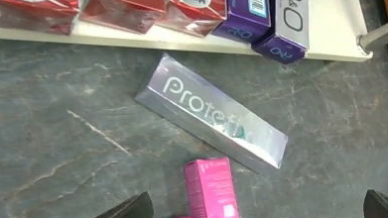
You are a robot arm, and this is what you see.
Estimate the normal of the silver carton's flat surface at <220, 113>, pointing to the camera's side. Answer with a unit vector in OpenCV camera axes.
(0.47, -0.28, -0.83)
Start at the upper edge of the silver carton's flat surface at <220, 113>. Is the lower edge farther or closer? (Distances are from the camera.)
closer
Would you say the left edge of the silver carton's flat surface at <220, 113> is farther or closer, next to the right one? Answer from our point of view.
closer
